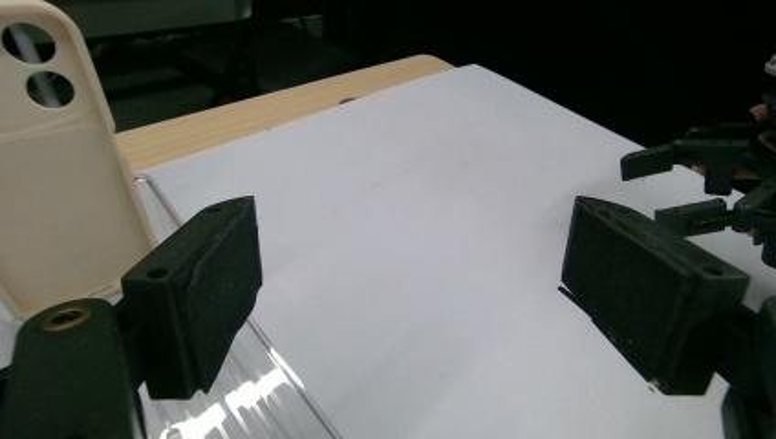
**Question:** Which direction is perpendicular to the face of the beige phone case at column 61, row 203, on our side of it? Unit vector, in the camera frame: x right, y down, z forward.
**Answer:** [0.62, 0.54, -0.57]

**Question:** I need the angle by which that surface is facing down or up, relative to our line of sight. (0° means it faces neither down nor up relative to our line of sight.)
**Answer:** 31° down.

